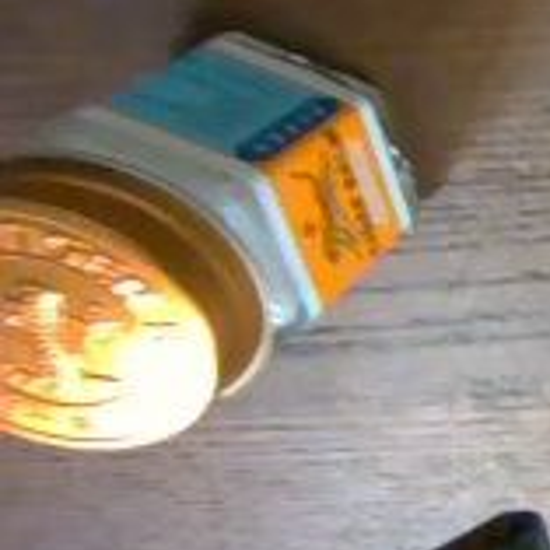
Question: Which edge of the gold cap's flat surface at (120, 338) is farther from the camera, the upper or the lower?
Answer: The lower edge.

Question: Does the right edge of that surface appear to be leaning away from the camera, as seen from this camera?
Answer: No.

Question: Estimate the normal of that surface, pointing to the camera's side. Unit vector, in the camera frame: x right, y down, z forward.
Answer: [-0.47, 0.48, -0.74]

